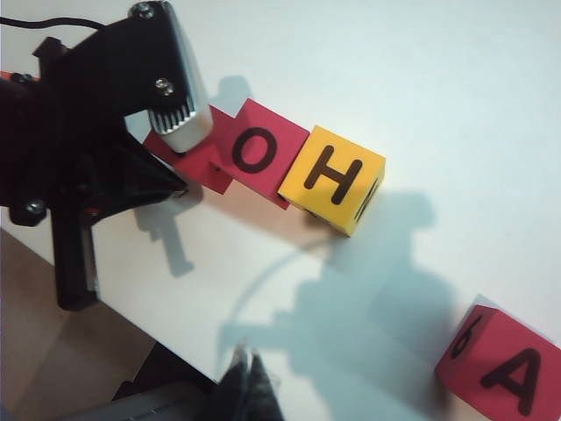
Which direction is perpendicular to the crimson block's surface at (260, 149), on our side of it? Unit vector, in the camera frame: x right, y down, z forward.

[-0.25, -0.15, -0.96]

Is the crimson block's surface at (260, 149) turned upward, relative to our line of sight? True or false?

true

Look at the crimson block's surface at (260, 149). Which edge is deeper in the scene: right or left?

the left edge

